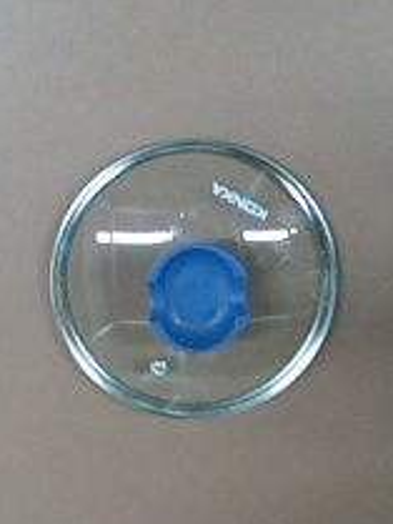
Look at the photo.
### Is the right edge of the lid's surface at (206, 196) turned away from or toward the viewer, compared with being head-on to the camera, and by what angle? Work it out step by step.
Normal (right, down, forward): [0.05, 0.18, -0.98]
Result: Away by 3 degrees.

